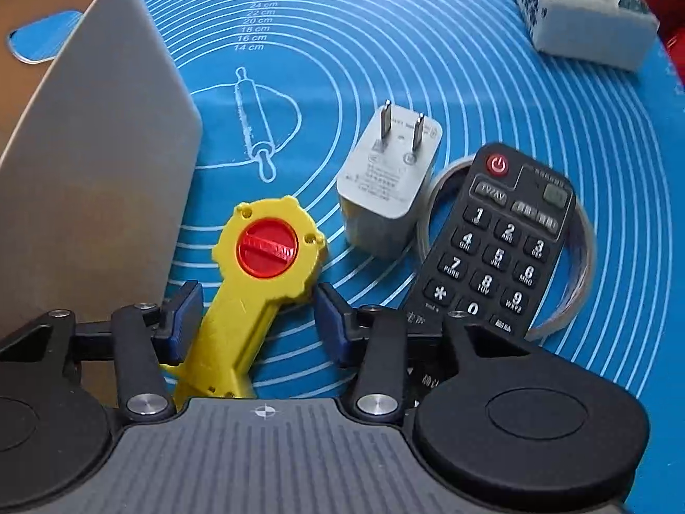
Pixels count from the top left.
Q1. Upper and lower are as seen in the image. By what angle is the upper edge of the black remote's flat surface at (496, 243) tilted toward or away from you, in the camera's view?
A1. away from me by 14 degrees

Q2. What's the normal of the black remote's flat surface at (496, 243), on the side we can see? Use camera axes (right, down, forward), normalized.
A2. [-0.14, -0.21, -0.97]

